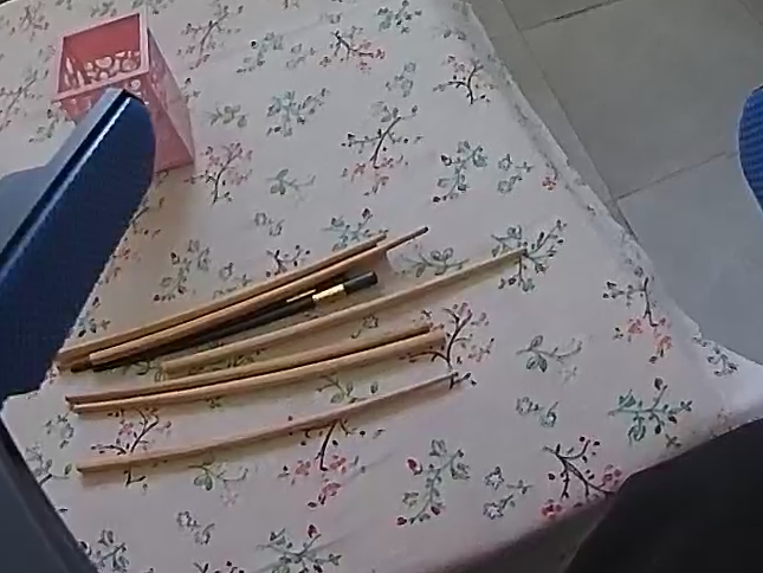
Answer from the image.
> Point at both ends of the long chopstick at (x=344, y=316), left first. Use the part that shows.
(x=160, y=367) and (x=523, y=248)
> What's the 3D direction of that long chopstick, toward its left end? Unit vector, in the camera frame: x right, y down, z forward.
[-0.93, 0.36, 0.00]
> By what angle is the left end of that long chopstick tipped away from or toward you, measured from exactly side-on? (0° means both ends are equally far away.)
4 deg away.
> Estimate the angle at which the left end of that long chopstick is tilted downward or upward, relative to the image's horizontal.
18 deg down.
